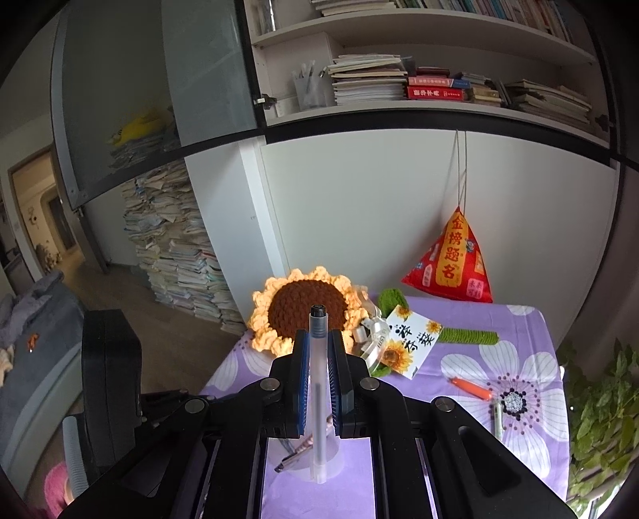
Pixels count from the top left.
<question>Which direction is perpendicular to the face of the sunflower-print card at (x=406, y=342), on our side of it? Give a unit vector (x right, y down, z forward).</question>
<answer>[-0.14, -0.78, -0.61]</answer>
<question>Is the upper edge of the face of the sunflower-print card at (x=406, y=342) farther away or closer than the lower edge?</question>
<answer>farther away</answer>
